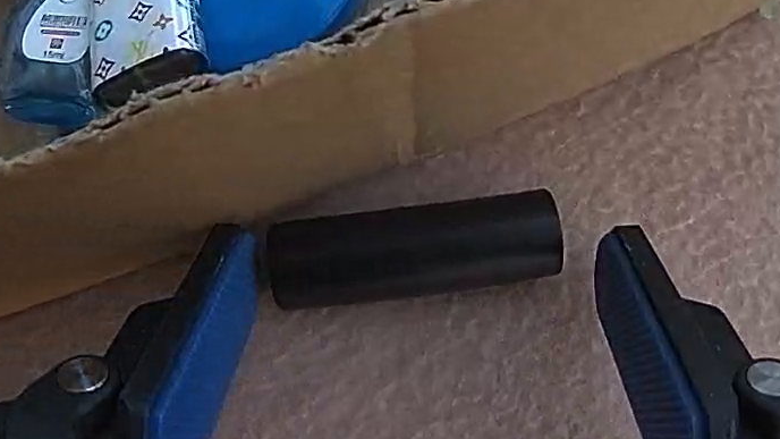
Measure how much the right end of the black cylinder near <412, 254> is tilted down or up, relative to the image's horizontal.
9 degrees up
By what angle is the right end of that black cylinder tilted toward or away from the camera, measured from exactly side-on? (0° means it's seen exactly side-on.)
1 degree away from the camera
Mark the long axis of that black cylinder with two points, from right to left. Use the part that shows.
<562, 228> and <262, 274>
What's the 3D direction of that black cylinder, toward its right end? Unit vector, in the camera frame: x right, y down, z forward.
x=0.99, y=-0.15, z=0.00
